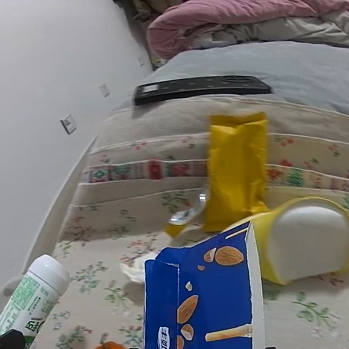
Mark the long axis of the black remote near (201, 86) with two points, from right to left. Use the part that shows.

(272, 85) and (131, 97)

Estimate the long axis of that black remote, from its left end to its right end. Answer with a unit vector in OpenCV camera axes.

(0.99, -0.16, -0.01)

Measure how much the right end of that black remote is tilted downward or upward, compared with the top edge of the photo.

up by 5 degrees

